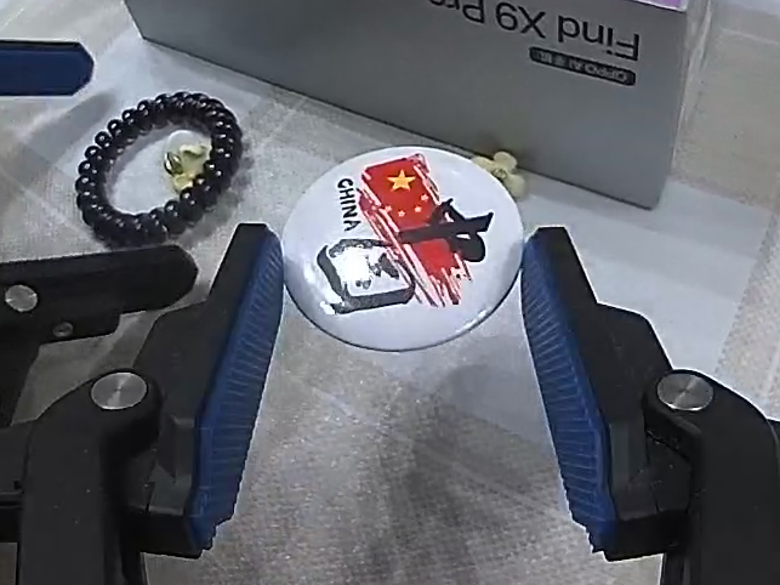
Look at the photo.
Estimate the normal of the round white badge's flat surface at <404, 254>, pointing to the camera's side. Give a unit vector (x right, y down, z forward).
[-0.09, -0.38, -0.92]

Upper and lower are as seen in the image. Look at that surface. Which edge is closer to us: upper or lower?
the lower edge

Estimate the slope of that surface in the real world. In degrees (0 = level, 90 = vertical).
7°

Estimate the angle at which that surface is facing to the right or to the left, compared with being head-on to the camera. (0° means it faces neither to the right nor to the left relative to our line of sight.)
to the left by 5°

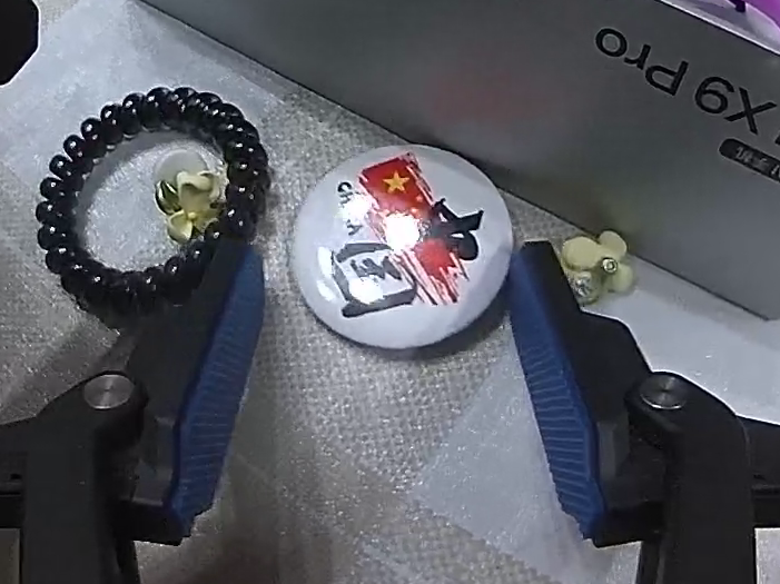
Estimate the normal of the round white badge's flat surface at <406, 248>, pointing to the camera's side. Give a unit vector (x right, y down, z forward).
[-0.04, -0.28, -0.96]

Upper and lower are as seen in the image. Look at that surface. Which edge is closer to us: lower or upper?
the lower edge

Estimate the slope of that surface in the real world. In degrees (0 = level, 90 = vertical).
4°

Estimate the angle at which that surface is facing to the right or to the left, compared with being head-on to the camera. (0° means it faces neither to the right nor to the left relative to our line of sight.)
to the left by 1°

